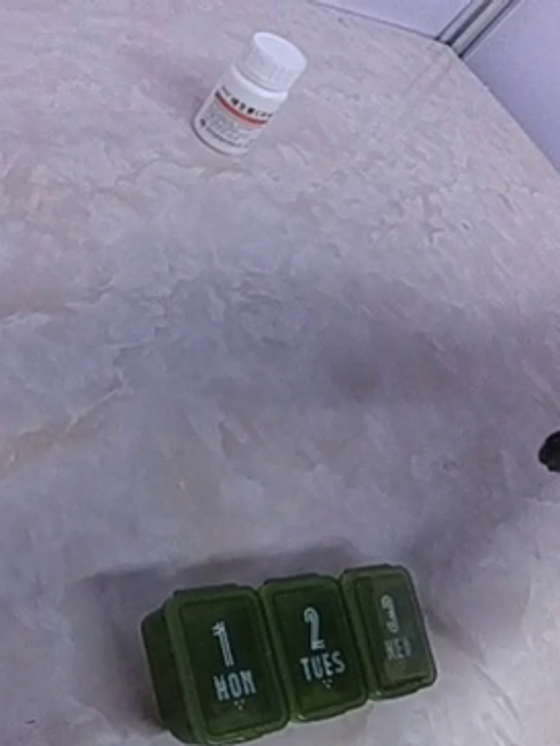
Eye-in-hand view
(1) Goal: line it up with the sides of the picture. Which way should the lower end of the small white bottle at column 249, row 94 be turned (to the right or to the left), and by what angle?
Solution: turn it 35 deg right
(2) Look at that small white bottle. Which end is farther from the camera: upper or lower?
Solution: lower
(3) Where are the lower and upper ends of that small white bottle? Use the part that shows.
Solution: column 212, row 147 and column 287, row 41
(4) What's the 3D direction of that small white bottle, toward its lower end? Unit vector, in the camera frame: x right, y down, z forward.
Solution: x=-0.53, y=0.59, z=0.61
